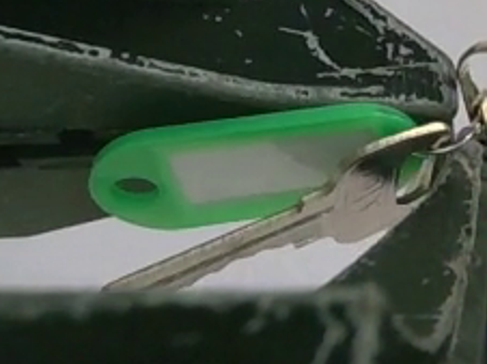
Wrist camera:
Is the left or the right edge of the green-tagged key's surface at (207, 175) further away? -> Left
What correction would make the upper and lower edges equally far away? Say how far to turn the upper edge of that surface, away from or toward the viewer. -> Turn it away from the viewer by 56 degrees
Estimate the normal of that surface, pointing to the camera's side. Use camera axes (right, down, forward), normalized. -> x=-0.10, y=0.83, z=-0.55
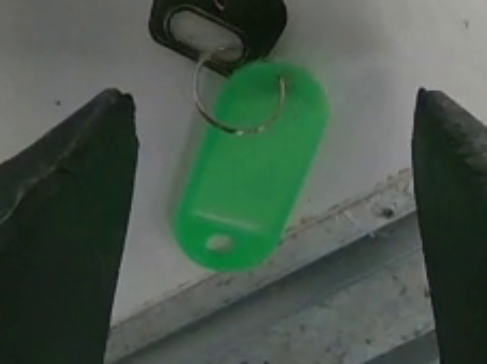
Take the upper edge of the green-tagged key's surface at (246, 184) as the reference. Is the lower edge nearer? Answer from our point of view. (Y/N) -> N
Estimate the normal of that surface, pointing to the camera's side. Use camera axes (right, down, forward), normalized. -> x=-0.01, y=0.50, z=-0.87
